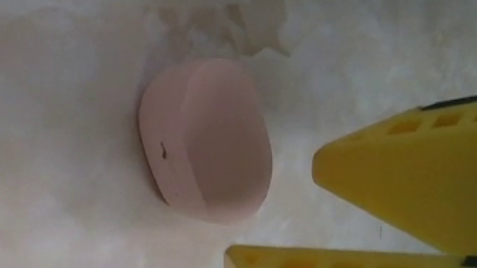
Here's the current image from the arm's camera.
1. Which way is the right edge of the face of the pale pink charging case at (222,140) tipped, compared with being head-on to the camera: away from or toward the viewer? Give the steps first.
Normal (right, down, forward): x=0.78, y=0.01, z=-0.63
Result: Away from the viewer.
